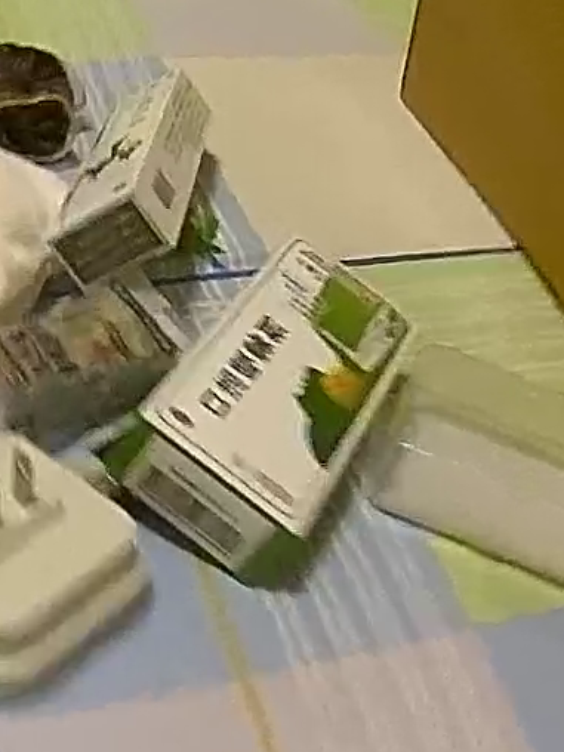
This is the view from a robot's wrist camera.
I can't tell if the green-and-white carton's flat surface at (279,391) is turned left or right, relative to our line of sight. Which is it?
Right.
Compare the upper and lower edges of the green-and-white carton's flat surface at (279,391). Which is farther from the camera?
The upper edge.
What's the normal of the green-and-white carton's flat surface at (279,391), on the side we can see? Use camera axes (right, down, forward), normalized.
(0.46, -0.58, -0.67)
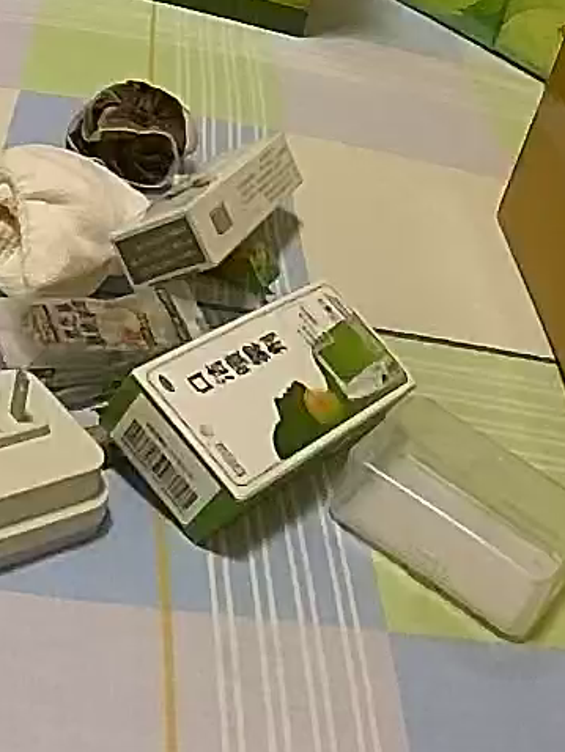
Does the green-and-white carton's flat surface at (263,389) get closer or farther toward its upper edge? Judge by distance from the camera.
Farther.
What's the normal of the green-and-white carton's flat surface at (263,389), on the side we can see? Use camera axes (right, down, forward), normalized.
(0.50, -0.56, -0.66)
